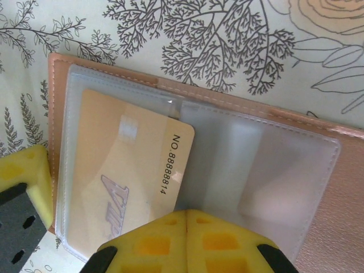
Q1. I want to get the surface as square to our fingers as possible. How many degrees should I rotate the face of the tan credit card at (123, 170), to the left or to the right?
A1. turn it 22 deg right

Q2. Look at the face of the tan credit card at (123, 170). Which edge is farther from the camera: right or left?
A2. left

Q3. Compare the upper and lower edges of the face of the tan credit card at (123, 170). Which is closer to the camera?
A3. upper

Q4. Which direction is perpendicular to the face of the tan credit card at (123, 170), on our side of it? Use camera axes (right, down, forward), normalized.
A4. x=-0.37, y=0.17, z=-0.91

